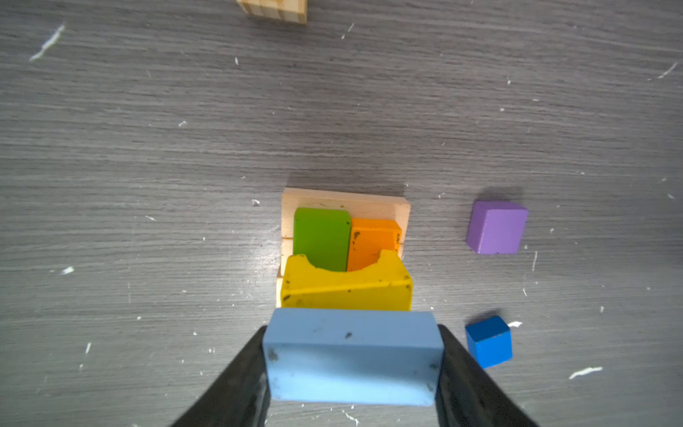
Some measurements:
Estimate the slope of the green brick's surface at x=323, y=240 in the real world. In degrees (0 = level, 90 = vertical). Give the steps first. Normal (right, down, forward): x=0.04, y=0.30, z=-0.95
Up: x=0.09, y=0.35, z=-0.93
Result: 4°
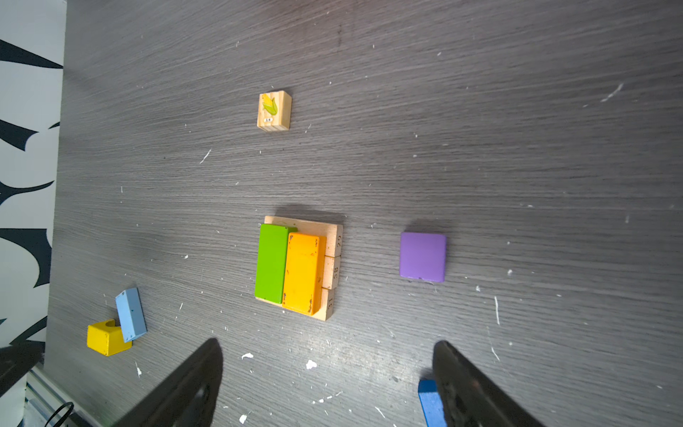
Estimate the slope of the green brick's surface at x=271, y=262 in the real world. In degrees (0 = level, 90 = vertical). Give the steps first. Normal (right, down, forward): x=-0.36, y=-0.04, z=-0.93
Up: x=-0.38, y=-0.05, z=-0.93
Result: 1°
